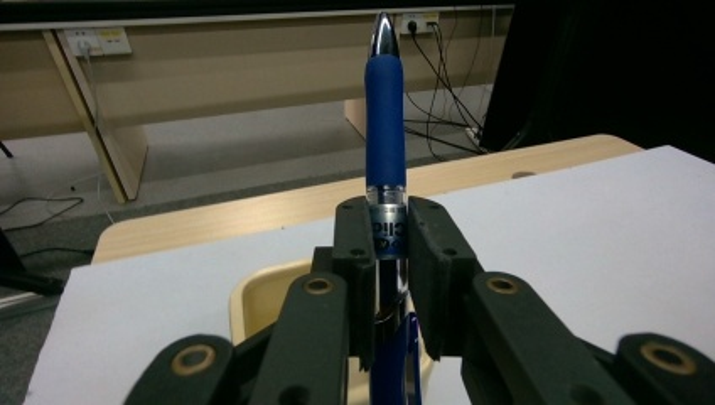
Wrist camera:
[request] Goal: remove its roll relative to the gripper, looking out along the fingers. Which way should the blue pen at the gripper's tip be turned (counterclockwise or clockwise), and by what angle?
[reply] turn it 2° CW
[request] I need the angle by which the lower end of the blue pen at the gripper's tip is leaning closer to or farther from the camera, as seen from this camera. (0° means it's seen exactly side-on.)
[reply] 8° closer
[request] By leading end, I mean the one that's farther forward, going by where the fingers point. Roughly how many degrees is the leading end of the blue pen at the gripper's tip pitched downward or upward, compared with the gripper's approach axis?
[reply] 65° up
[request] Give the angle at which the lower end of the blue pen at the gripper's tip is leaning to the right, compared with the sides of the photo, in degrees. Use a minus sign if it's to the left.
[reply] 2
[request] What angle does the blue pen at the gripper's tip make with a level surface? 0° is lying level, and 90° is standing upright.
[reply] 48°
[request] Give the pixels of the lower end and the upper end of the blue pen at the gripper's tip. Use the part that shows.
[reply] (396, 404) and (381, 14)
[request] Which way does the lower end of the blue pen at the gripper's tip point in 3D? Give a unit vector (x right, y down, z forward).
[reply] x=0.03, y=0.99, z=-0.12
